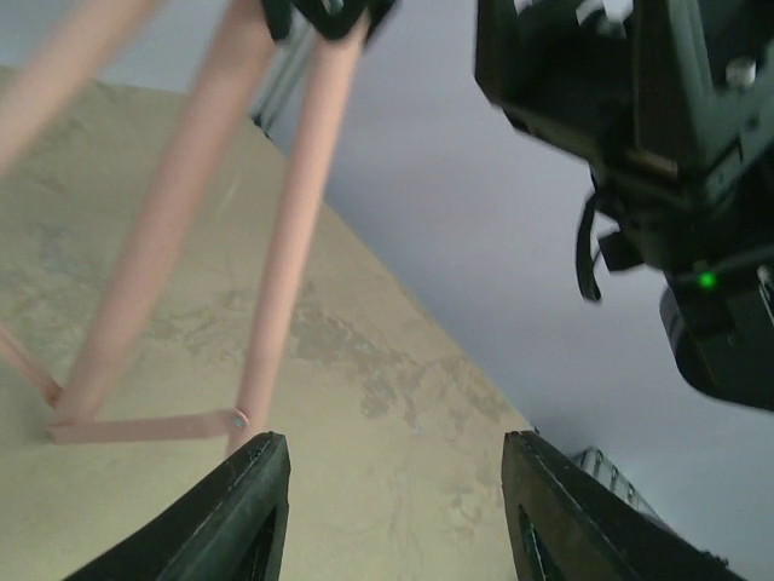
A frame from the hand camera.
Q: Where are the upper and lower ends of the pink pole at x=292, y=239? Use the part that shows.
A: x=345, y=13 and x=243, y=455
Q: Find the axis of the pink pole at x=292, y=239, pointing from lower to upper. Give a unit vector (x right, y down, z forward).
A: (0.29, -0.85, -0.43)
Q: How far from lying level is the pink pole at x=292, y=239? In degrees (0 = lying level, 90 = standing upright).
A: 70°
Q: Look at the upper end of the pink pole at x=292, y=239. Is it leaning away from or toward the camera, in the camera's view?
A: Toward
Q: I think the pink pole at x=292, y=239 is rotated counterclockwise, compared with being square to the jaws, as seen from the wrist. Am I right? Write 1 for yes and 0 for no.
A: 0
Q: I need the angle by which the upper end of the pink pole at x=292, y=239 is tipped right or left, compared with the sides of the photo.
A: Right by 13°
